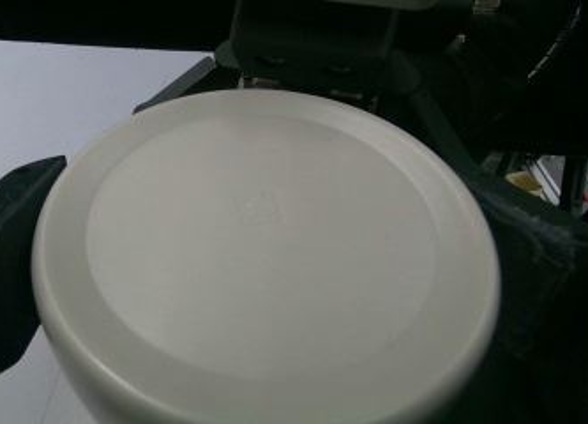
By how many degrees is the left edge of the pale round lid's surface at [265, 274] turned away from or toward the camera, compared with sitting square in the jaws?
0°
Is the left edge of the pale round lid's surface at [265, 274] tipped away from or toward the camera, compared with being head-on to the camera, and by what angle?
6° toward the camera
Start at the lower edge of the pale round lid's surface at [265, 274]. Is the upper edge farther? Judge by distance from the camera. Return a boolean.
true
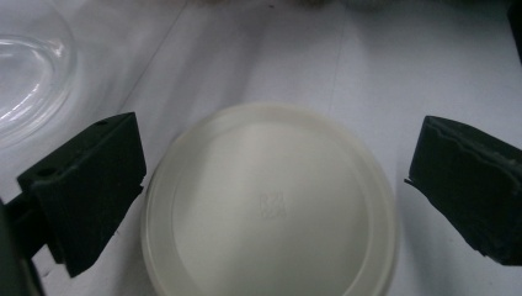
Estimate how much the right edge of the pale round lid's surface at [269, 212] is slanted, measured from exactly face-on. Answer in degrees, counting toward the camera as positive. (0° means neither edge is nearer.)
-7
